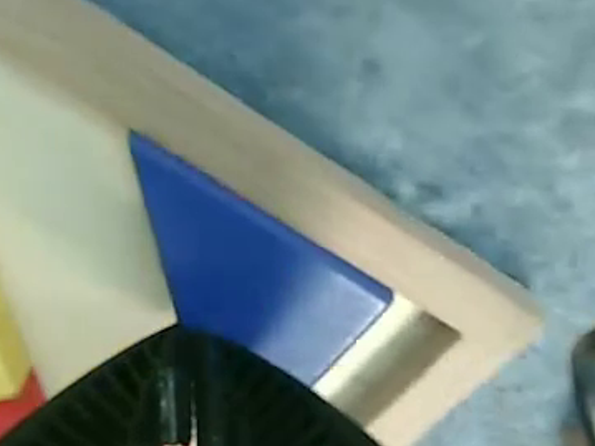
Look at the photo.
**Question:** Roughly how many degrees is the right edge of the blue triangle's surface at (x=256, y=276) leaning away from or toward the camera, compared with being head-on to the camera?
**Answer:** 4° toward.

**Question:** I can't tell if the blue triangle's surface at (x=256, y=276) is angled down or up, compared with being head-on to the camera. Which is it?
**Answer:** Down.

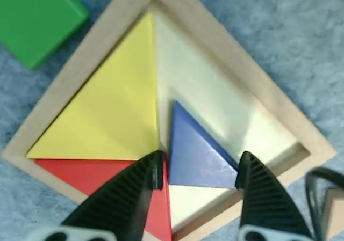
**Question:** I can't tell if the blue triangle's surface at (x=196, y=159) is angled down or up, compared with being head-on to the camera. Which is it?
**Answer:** Down.

